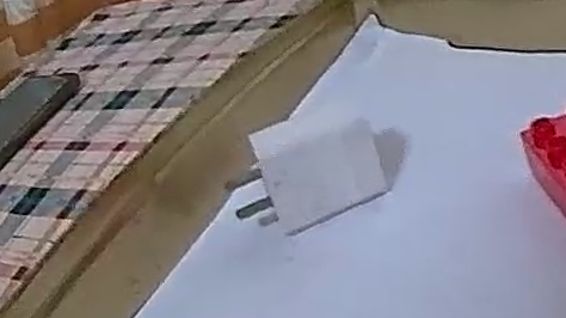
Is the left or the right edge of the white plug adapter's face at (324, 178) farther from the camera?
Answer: right
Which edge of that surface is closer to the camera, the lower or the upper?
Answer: upper
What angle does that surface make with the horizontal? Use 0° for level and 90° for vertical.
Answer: 86°
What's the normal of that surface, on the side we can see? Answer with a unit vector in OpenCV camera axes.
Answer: [0.19, 0.36, -0.91]
